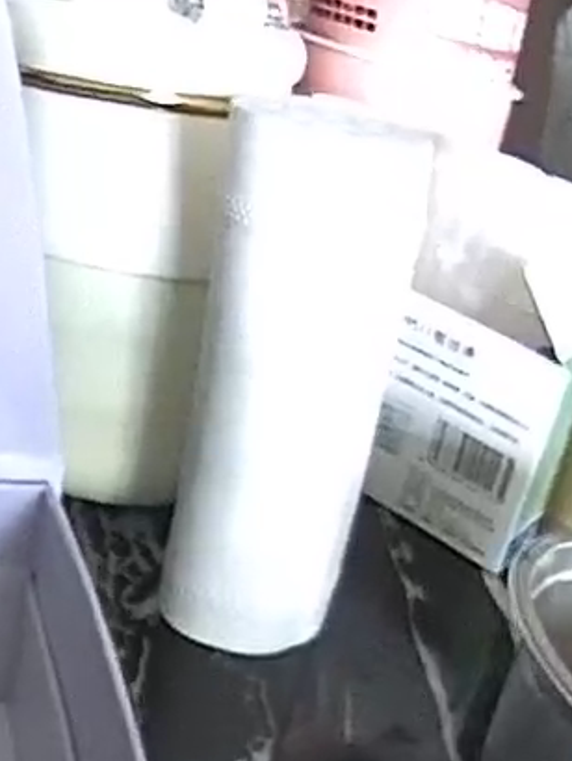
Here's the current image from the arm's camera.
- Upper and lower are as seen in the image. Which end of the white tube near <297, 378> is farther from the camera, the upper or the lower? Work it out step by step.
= Ends: lower <229, 651>; upper <343, 103>
Axis, upper to lower (right, down, forward): (-0.23, 0.90, 0.37)
Result: lower
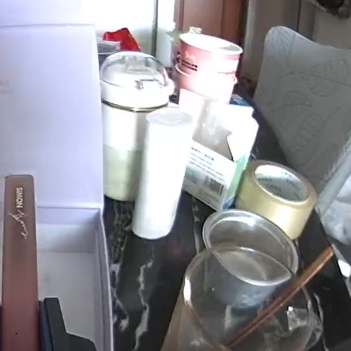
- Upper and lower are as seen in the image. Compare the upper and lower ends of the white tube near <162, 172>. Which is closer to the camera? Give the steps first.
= Ends: upper <172, 104>; lower <148, 239>
Axis, lower to upper (right, down, forward): (0.19, -0.85, -0.49)
Result: upper
